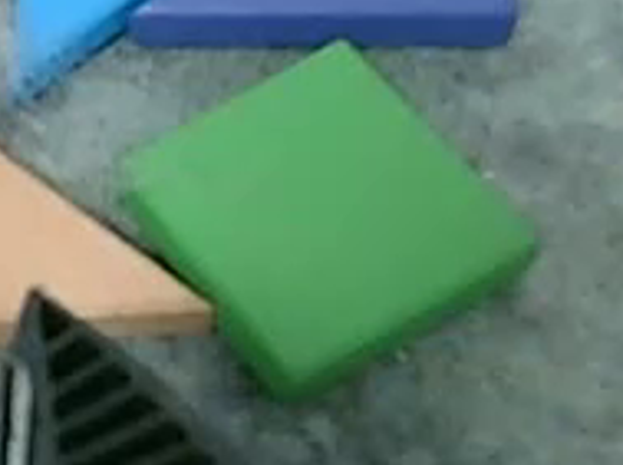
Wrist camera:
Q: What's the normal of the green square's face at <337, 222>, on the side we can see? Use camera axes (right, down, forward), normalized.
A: (0.21, -0.34, -0.92)
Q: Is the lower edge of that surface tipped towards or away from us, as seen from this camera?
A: towards us
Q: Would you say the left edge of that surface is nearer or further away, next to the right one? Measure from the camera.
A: nearer
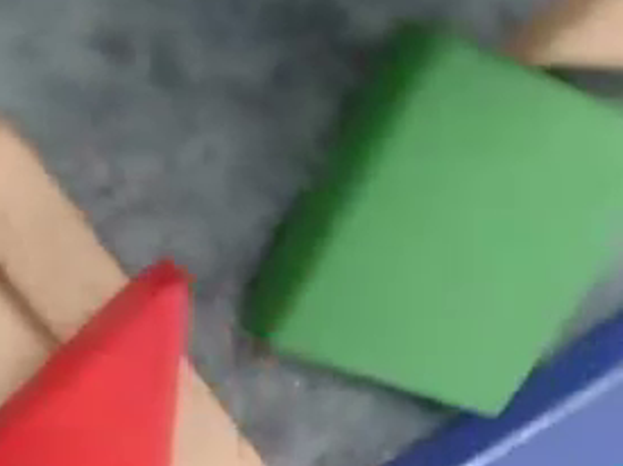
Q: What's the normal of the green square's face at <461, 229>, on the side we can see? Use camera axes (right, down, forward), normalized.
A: (0.50, 0.36, -0.78)
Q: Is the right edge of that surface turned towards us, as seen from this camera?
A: no
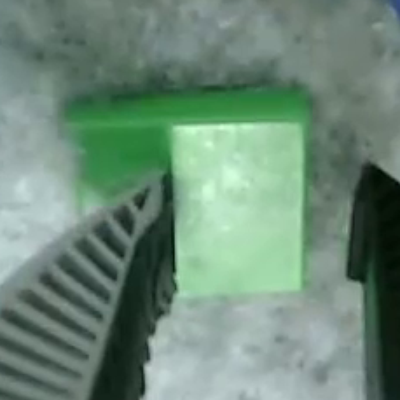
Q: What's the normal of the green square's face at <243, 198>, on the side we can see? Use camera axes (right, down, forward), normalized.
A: (-0.04, 0.63, -0.78)
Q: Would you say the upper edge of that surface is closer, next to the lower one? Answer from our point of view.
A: yes
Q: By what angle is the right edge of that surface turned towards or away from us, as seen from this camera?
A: 0°
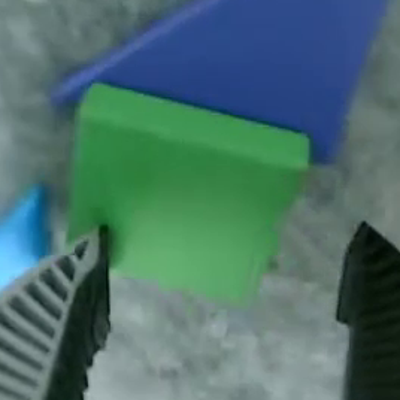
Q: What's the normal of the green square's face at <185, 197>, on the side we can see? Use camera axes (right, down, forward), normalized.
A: (-0.10, 0.55, -0.83)
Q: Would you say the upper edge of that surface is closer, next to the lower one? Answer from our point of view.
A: yes
